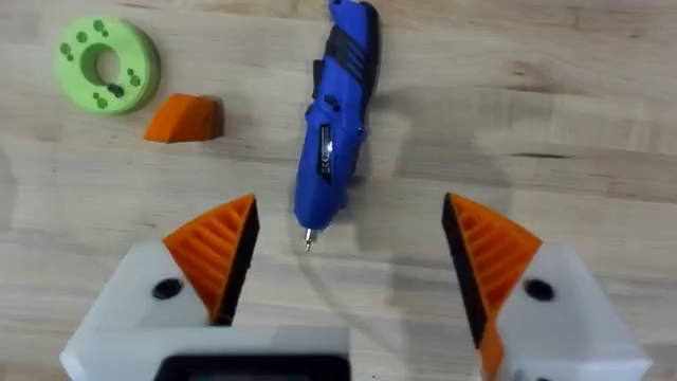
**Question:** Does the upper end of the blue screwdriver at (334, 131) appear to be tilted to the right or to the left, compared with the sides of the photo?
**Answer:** Right.

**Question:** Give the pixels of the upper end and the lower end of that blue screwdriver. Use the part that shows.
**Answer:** (361, 1) and (308, 250)

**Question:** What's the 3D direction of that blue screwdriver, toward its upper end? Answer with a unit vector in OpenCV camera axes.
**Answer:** x=0.21, y=-0.97, z=-0.10

